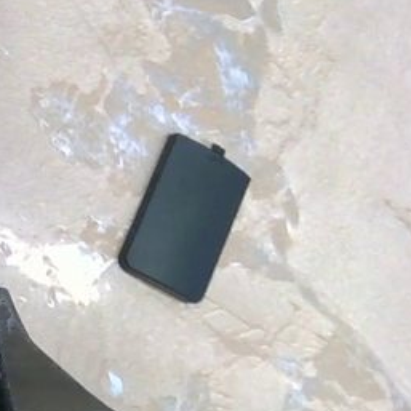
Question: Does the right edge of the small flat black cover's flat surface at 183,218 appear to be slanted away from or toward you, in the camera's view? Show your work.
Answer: Normal (right, down, forward): (0.59, -0.07, -0.81)
Result: Away

